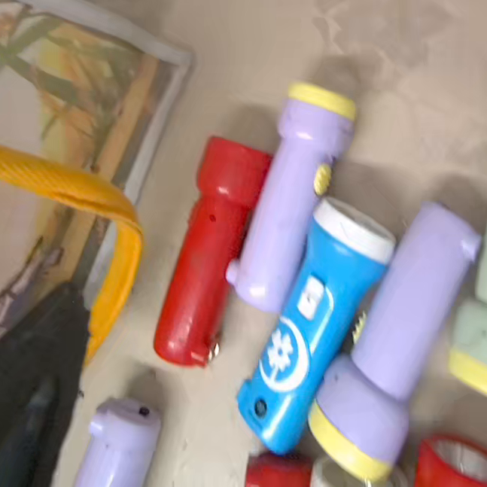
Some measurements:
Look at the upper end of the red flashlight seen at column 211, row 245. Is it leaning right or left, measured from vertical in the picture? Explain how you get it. Ends: upper column 239, row 143; lower column 178, row 364
Result: right
